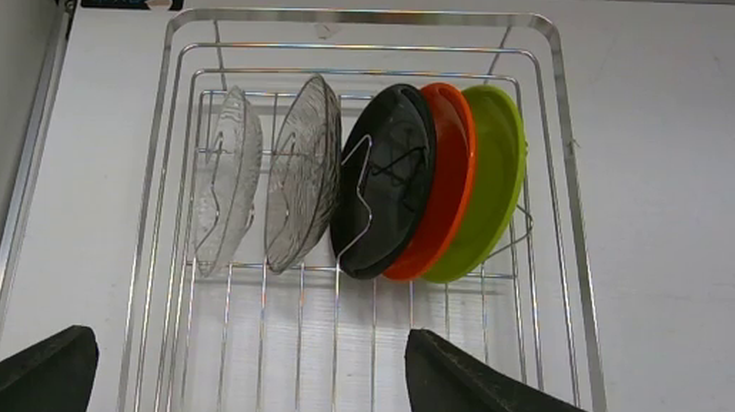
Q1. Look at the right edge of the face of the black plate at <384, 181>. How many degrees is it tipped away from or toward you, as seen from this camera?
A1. toward me by 60°

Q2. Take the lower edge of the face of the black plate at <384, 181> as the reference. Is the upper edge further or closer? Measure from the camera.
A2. further

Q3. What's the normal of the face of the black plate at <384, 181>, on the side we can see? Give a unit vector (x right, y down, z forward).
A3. (-0.86, -0.23, -0.47)

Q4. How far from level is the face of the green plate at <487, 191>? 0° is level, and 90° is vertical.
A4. 67°

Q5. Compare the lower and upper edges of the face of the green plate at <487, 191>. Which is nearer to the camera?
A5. the lower edge

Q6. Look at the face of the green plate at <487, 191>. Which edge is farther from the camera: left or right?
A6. the left edge

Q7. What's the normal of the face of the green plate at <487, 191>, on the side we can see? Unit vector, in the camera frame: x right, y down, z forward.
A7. (-0.86, -0.25, -0.44)

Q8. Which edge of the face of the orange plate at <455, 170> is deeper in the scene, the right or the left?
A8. the left edge

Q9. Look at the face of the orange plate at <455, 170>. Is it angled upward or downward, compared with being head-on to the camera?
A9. upward

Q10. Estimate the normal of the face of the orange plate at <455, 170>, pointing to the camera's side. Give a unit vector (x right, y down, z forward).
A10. (-0.88, -0.23, -0.42)

